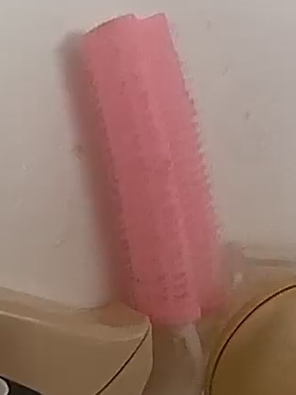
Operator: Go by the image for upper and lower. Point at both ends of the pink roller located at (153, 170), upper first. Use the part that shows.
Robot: (122, 16) and (170, 325)
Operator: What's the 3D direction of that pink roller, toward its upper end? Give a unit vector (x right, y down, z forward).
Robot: [-0.16, -0.99, -0.06]
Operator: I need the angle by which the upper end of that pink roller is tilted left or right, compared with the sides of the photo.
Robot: 9° left
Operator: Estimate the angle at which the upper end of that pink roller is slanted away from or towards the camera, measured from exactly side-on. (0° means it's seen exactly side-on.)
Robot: 1° towards the camera
